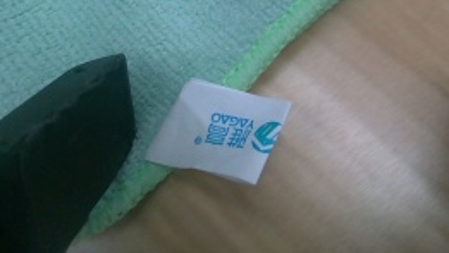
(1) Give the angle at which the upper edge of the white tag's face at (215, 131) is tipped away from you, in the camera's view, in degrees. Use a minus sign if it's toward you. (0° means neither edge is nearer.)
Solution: 1
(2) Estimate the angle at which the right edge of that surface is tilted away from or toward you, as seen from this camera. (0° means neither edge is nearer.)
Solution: Toward me by 6 degrees
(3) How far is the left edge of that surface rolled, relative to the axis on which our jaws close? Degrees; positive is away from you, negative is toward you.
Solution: -3
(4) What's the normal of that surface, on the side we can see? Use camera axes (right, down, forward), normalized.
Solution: (-0.09, -0.04, -1.00)
